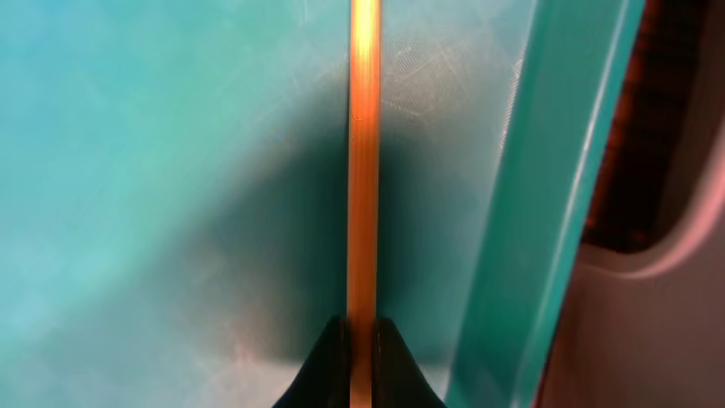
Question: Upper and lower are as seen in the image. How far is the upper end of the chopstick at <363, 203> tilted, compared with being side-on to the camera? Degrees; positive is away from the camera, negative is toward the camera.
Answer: -5

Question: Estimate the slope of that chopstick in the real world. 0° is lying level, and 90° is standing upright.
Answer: 4 deg

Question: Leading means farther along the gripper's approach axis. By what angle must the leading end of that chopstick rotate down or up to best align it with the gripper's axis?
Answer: turn it down by 69 deg

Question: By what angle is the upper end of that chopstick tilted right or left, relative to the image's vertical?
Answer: right by 1 deg

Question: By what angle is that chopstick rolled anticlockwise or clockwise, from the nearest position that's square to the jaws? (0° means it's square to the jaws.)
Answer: clockwise by 1 deg

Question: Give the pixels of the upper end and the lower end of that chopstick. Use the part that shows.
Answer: <366, 0> and <360, 407>

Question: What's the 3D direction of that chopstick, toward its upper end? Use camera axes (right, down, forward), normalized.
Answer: [0.02, -1.00, -0.06]

